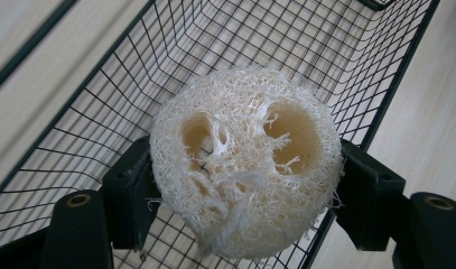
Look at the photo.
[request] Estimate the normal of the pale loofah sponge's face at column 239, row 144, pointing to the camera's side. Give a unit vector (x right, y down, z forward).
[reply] x=0.09, y=-0.29, z=-0.95
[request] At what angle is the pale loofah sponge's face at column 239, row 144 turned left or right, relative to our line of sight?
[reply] 8° right
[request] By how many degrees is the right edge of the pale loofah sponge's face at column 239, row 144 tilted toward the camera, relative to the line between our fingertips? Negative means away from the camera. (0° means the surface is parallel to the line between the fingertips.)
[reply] -3
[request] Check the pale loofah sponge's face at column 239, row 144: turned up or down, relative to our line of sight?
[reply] up
